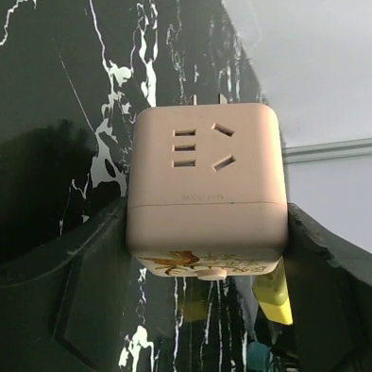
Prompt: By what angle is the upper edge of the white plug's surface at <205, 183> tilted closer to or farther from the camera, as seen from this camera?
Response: 20° farther from the camera

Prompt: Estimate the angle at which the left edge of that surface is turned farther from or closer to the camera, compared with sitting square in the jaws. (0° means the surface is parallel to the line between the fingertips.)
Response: 1° farther from the camera

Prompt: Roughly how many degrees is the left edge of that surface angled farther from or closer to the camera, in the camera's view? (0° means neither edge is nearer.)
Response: 2° farther from the camera

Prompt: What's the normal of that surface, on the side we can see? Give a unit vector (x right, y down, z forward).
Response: x=-0.08, y=-0.34, z=-0.94

